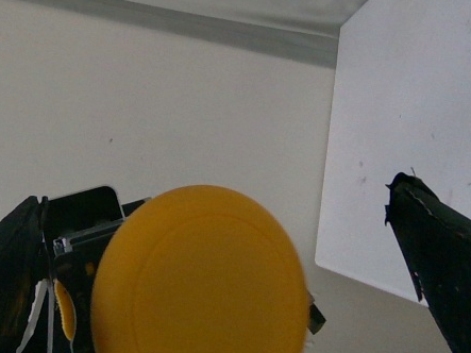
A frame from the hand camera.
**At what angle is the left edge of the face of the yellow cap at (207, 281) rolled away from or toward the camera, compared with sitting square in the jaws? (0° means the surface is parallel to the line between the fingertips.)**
2 degrees toward the camera.

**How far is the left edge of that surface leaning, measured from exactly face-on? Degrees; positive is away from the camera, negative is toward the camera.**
-8

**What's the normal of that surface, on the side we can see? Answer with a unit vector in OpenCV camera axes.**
x=0.20, y=-0.03, z=-0.98

